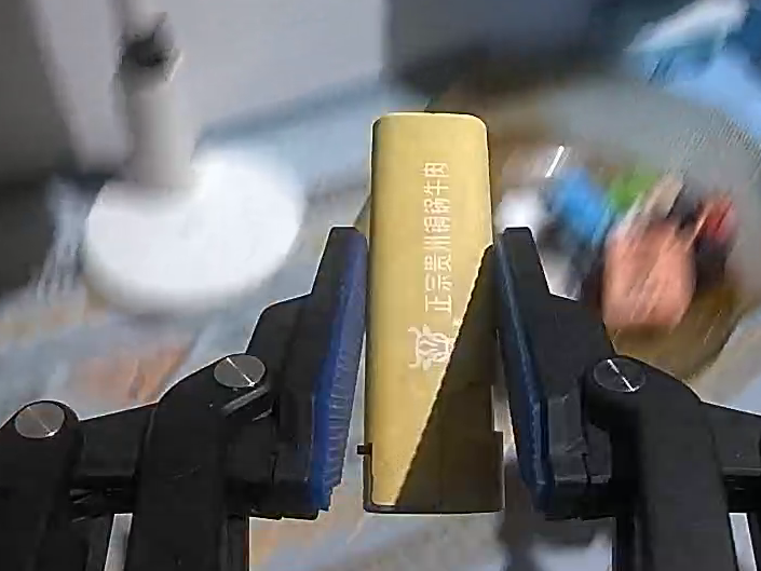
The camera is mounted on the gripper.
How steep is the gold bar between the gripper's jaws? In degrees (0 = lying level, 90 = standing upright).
25 degrees
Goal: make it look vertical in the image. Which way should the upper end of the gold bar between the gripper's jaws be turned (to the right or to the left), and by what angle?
0 degrees
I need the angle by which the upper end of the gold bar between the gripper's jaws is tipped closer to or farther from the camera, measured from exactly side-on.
15 degrees farther from the camera
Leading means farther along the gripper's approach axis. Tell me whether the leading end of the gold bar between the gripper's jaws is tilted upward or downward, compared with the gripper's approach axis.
upward
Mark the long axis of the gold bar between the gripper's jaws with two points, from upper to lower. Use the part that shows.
(433, 111) and (429, 514)
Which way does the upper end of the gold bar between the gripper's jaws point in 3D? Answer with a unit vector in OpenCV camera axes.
[0.04, -0.96, 0.28]
